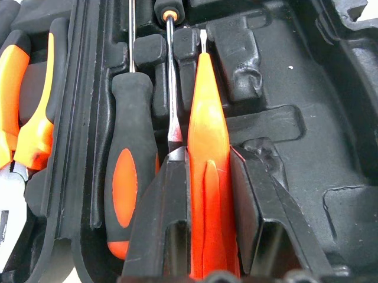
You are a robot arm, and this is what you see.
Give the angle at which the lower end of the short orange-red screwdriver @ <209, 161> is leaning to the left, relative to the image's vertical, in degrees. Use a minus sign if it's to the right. -3
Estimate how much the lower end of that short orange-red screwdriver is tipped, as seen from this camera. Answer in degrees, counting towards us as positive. 21
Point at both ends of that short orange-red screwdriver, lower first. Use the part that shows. <216, 278> and <202, 52>
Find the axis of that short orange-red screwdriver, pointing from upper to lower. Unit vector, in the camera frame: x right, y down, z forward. (0.03, 0.93, -0.37)
